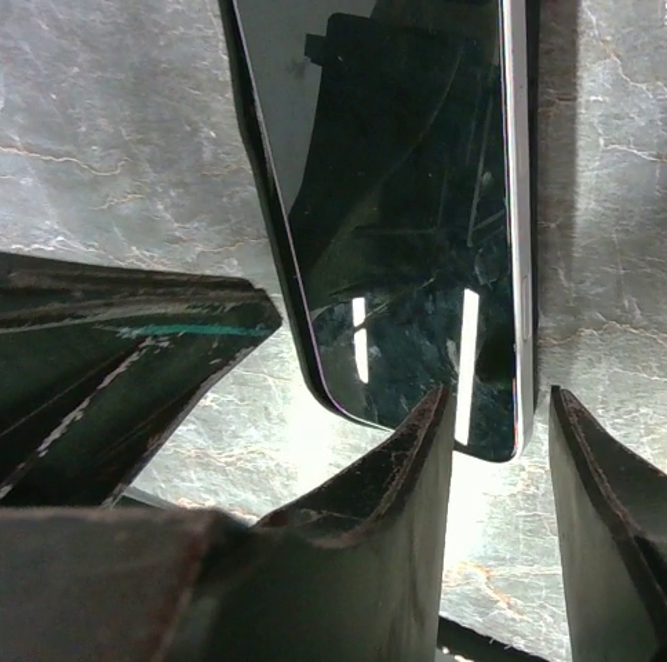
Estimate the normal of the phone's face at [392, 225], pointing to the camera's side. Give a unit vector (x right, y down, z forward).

(-0.60, 0.45, -0.66)

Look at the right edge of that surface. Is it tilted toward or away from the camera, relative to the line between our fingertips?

Toward.

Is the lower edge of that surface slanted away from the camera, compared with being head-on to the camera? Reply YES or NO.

YES

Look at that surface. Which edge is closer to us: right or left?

Right.

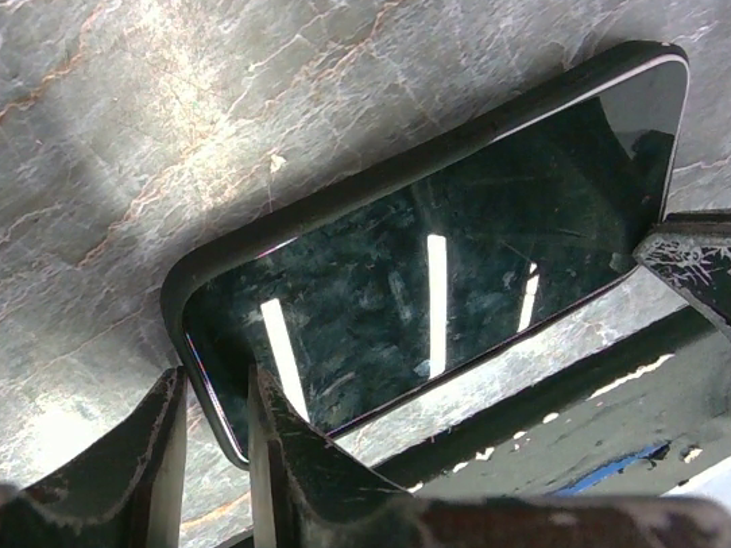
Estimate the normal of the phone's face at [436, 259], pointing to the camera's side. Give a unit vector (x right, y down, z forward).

(0.52, 0.43, -0.74)

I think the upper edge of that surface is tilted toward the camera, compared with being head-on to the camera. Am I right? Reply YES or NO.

YES

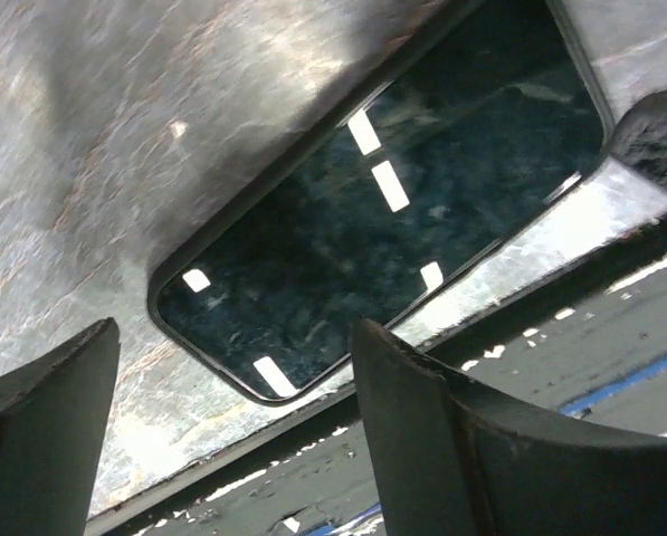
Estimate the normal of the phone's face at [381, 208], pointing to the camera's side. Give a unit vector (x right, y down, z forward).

(0.30, 0.46, -0.84)

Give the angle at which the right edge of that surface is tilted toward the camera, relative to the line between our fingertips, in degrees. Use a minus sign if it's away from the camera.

-7

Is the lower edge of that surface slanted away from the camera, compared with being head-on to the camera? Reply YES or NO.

YES

